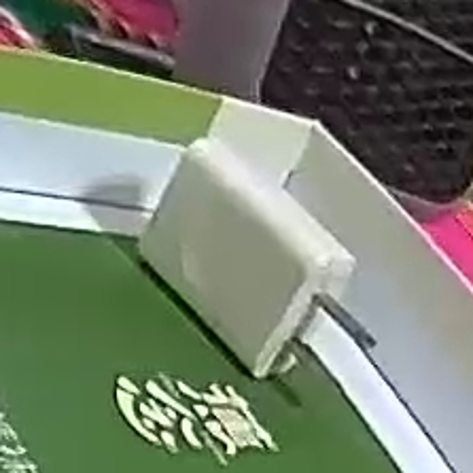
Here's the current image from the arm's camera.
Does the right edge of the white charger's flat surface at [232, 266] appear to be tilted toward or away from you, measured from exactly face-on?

Toward me.

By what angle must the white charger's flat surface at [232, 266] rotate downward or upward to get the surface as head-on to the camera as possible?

Turn it 5° upward.

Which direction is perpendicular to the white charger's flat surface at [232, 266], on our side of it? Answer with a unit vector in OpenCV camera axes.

x=-0.46, y=0.06, z=-0.89

